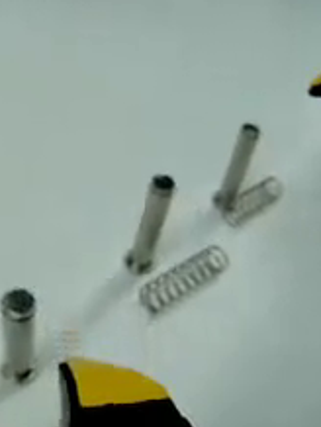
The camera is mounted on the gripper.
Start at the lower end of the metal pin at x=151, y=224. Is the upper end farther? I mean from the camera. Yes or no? No
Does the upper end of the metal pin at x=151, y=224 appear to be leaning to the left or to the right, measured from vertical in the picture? Right
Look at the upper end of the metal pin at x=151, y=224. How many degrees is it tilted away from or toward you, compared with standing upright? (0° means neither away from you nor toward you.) 0°
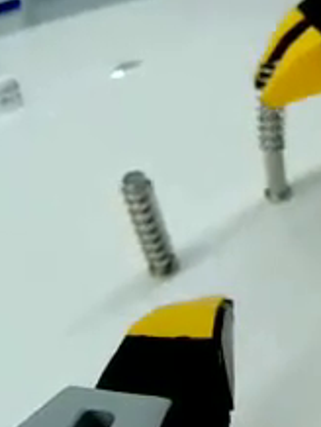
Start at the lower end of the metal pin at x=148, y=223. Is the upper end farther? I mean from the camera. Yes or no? No
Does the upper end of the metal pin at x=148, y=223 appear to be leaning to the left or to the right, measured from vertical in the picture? Left
